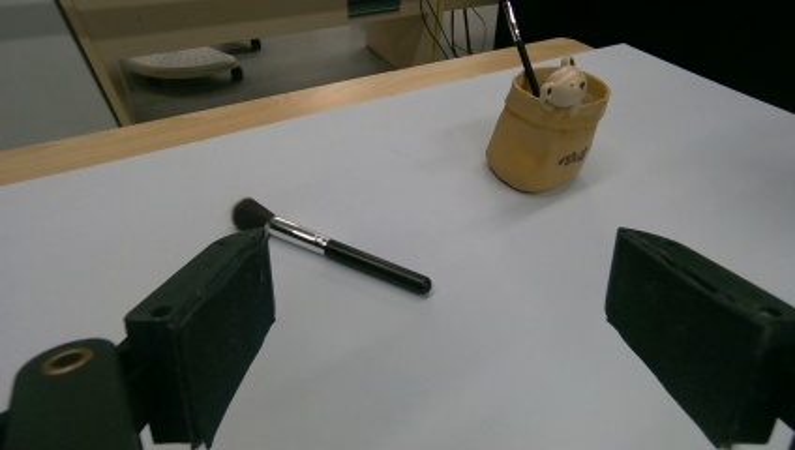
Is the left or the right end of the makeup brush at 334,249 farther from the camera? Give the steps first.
Ends: right 430,289; left 234,207
Axis, left to right (right, down, forward): [0.90, 0.34, -0.26]
Result: Left.

